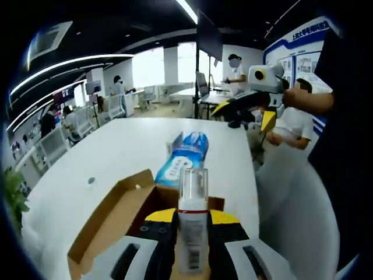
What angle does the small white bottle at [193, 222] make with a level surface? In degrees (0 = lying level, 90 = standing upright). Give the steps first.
Ends: lower [193, 274]; upper [194, 168]
Axis, upper to lower (right, down, forward): [-0.03, 0.91, -0.41]
Up: [-0.05, -0.87, -0.49]
Result: 37°.
